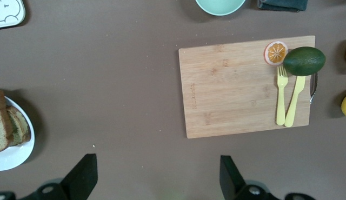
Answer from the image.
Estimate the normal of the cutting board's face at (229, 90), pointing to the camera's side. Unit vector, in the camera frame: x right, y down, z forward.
[0.02, 0.33, -0.94]
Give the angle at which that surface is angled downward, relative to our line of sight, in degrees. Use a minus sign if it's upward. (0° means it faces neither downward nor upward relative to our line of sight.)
17
